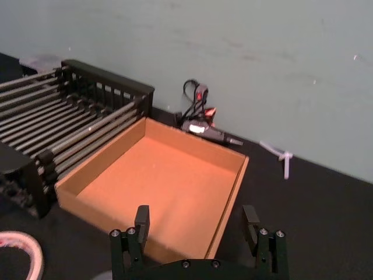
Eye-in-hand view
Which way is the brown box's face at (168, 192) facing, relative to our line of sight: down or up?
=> Up.
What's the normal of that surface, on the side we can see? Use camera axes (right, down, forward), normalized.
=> (0.15, -0.81, -0.57)
